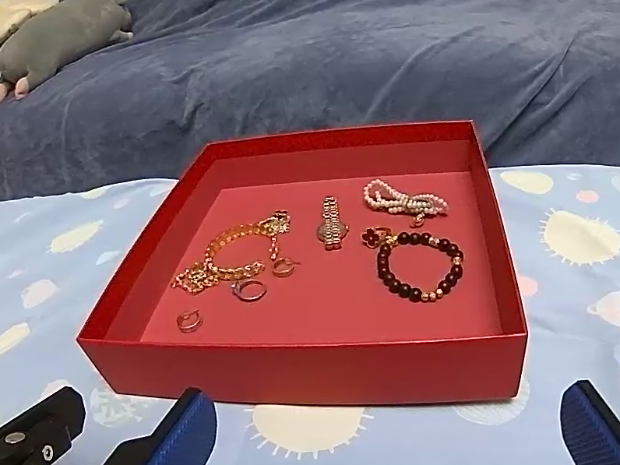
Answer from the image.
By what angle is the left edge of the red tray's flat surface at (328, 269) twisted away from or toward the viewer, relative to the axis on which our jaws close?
6° away
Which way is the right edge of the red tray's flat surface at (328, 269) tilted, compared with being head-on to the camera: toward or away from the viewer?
toward
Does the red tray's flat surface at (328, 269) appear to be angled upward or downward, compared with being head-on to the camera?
up
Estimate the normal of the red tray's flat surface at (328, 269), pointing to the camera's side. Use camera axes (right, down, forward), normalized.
(-0.19, -0.79, -0.58)
